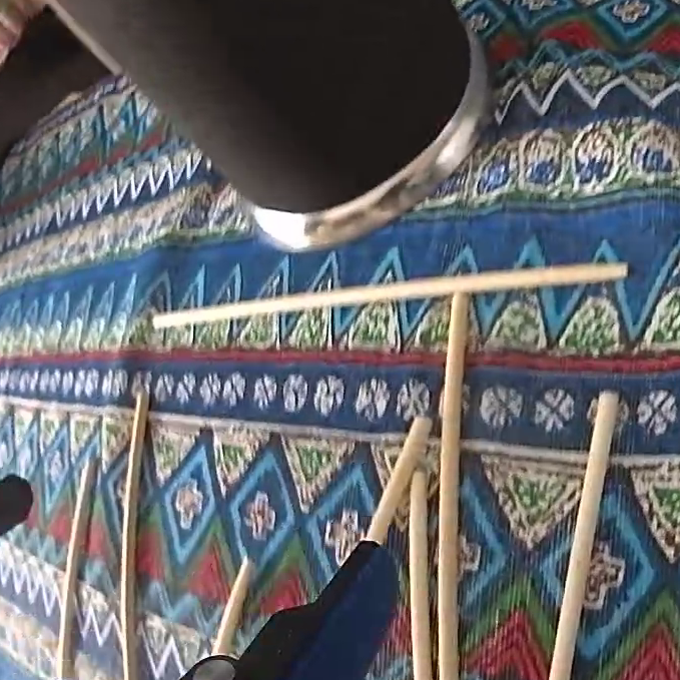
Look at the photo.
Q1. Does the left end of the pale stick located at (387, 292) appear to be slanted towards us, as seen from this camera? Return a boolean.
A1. False

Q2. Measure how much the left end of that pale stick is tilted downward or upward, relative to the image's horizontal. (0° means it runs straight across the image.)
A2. Down by 6°.

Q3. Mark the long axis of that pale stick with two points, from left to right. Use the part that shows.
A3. (152, 324) and (627, 271)

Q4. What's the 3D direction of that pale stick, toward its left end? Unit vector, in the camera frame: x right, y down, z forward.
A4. (-0.82, 0.06, 0.56)

